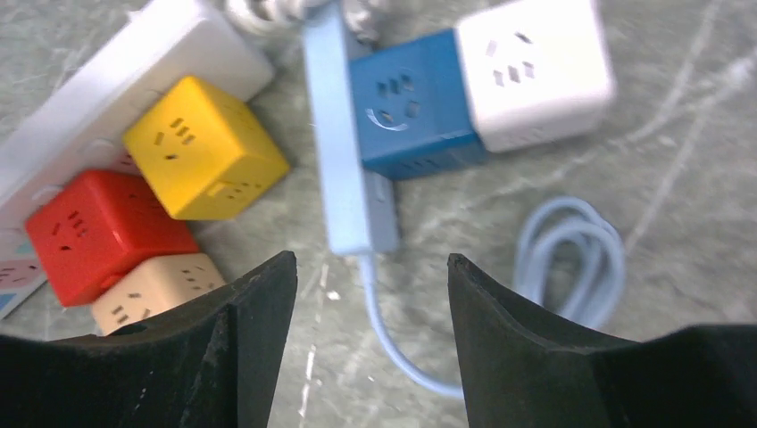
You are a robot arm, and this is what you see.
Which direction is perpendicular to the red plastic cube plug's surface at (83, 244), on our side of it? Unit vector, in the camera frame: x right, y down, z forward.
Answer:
[-0.21, -0.06, -0.98]
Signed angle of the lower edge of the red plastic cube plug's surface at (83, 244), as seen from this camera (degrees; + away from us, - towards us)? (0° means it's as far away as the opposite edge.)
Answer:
-1
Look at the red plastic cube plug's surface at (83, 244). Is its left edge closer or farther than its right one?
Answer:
farther
